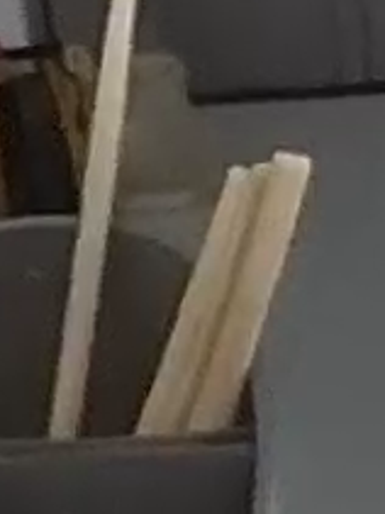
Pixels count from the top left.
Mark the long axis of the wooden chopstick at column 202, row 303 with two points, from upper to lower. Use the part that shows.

column 249, row 164 and column 153, row 441

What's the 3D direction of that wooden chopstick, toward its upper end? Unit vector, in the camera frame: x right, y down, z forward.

x=0.29, y=-0.87, z=-0.41

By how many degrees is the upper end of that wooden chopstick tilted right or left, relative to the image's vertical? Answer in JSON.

{"direction": "right", "degrees": 19}

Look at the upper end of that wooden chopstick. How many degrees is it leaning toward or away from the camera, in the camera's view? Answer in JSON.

{"direction": "toward", "degrees": 26}

